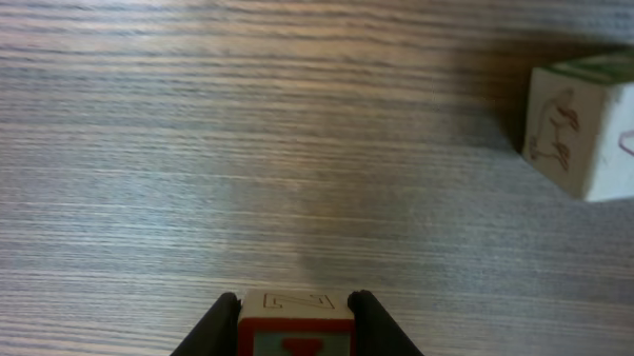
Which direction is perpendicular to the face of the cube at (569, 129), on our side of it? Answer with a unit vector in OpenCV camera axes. (-0.99, 0.16, 0.03)
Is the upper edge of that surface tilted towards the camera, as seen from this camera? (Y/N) Y
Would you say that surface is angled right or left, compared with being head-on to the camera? left
